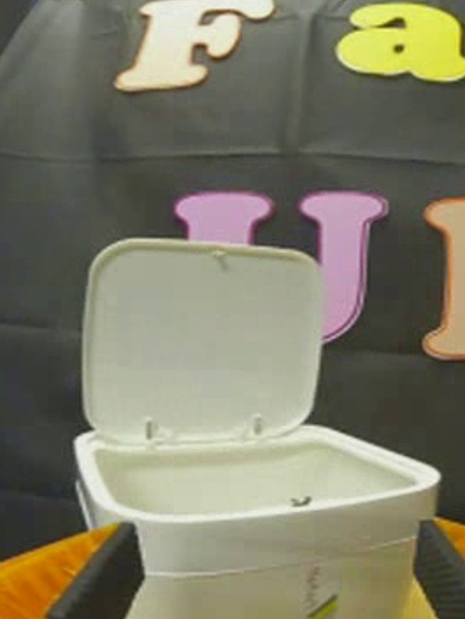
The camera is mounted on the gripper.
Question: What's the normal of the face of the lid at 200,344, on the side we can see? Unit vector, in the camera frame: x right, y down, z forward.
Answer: x=0.34, y=0.13, z=-0.93

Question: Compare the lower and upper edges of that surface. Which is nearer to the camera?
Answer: Upper.

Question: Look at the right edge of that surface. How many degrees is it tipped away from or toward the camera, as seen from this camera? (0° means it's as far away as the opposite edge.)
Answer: Away by 17 deg.

